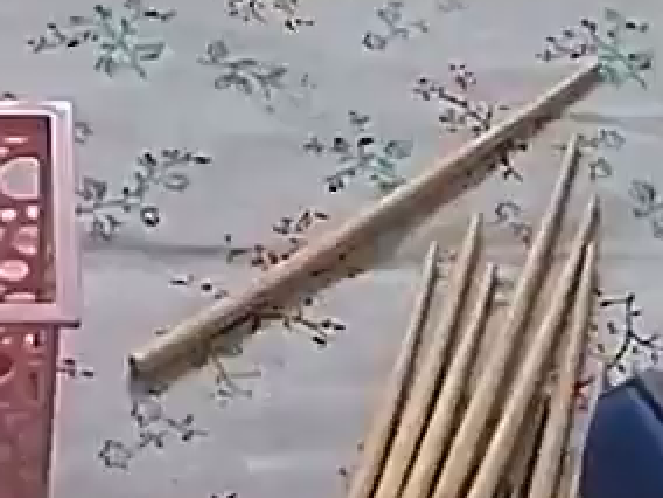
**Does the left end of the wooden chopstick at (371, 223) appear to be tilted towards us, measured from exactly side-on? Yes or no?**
Yes

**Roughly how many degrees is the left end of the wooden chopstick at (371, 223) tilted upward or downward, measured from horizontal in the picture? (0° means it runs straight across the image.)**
33° down

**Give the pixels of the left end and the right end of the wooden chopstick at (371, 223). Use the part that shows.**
(132, 373) and (603, 65)

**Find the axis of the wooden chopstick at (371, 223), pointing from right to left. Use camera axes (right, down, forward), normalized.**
x=-0.70, y=0.44, z=-0.56

